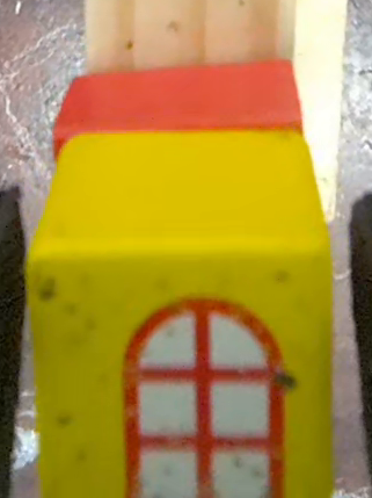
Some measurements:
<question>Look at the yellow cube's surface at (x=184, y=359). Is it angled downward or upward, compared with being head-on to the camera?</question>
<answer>Down</answer>
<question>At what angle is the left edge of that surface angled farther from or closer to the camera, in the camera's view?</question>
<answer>1° farther</answer>
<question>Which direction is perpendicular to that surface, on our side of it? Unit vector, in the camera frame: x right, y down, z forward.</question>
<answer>(-0.02, 0.56, -0.83)</answer>
